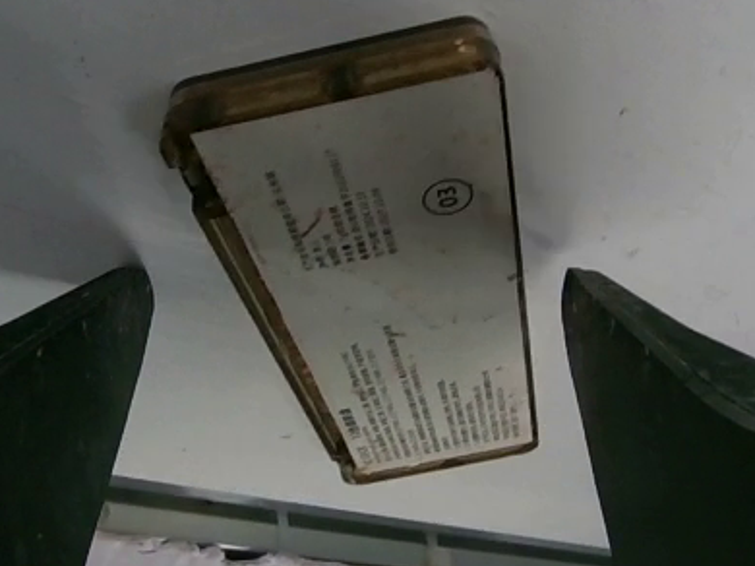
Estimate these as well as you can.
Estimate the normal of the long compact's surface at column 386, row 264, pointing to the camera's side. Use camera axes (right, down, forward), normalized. [0.12, 0.79, -0.60]
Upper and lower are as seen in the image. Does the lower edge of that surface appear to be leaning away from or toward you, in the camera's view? away
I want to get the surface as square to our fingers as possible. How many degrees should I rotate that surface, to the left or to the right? turn it left by 7°
